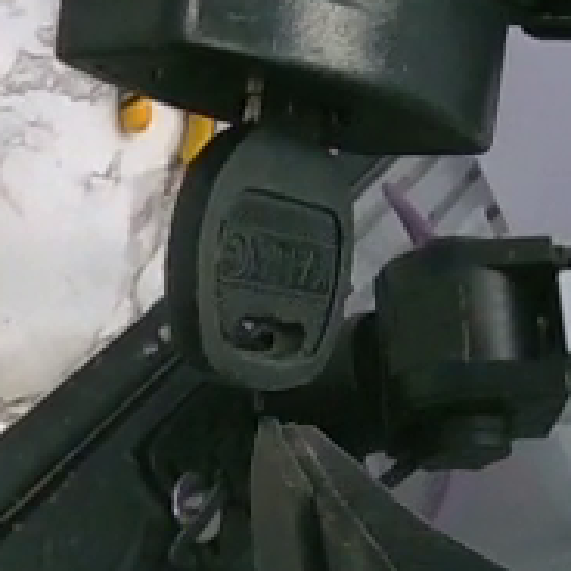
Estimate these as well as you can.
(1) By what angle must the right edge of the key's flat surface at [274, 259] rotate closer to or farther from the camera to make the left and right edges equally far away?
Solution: Turn it 46° closer to the camera.
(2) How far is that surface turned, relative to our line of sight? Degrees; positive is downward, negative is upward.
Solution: 10
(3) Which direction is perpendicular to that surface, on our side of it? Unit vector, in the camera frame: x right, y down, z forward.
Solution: (0.72, 0.14, -0.68)
